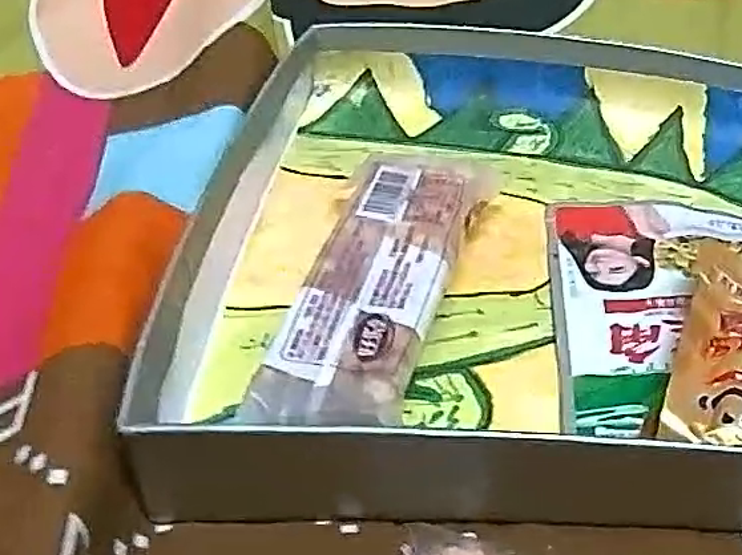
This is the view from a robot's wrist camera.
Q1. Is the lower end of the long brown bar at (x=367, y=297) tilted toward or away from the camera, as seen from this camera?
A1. toward

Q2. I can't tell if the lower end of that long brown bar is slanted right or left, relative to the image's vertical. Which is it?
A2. left

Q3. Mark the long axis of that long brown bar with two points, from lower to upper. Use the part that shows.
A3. (x=303, y=451) and (x=440, y=147)

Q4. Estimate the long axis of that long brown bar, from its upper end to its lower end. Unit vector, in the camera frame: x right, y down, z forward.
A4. [-0.25, 0.58, -0.78]

